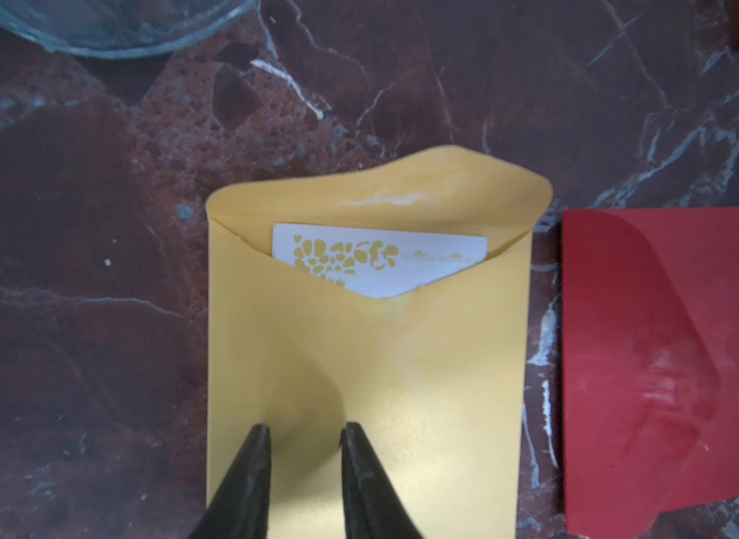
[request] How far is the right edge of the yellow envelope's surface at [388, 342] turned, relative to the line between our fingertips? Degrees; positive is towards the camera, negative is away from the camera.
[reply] -7
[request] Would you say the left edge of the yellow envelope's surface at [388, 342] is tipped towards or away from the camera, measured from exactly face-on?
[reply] Towards
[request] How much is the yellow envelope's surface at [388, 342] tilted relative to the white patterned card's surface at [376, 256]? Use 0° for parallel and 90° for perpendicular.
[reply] 1°
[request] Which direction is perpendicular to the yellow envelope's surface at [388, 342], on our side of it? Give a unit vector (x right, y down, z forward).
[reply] (0.31, 0.06, -0.95)
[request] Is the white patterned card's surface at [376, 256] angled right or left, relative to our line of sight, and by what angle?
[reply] Right by 19°
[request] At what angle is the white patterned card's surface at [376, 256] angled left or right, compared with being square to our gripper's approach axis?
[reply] Right by 6°
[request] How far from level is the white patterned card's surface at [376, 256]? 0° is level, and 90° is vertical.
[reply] 2°
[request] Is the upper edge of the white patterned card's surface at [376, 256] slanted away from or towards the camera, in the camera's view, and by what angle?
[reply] Towards by 1°
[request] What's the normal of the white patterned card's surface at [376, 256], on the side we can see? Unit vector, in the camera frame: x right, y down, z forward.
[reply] (0.30, 0.06, -0.95)
